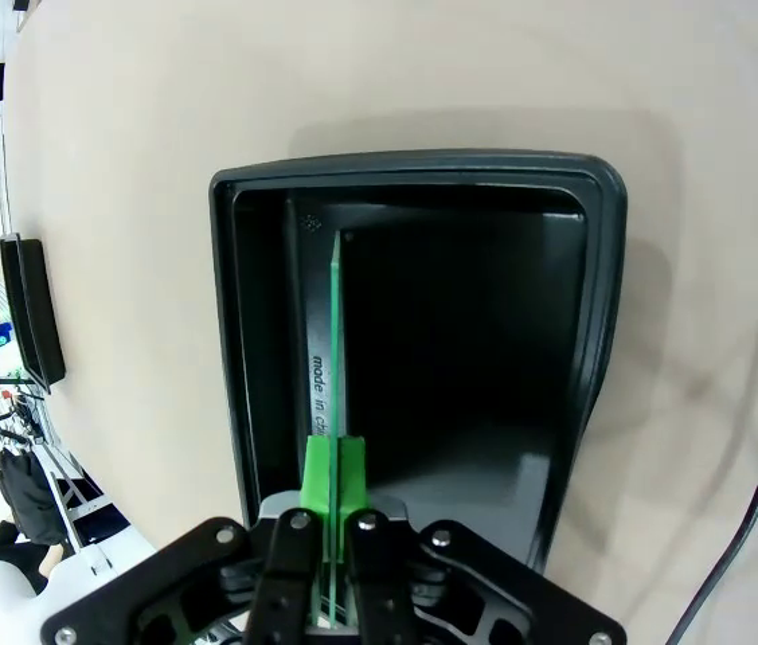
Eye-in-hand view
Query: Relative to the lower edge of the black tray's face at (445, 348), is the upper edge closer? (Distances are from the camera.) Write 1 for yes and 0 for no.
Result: 1
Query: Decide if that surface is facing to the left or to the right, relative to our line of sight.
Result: left
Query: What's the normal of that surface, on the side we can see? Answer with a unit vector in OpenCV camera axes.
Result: (-0.58, 0.24, -0.78)
